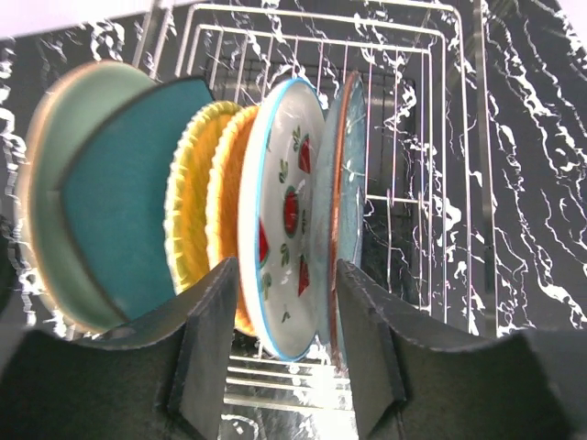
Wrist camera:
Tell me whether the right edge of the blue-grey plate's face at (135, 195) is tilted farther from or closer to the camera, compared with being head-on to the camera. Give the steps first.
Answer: Normal (right, down, forward): [0.92, 0.02, -0.40]
Result: Farther from the camera.
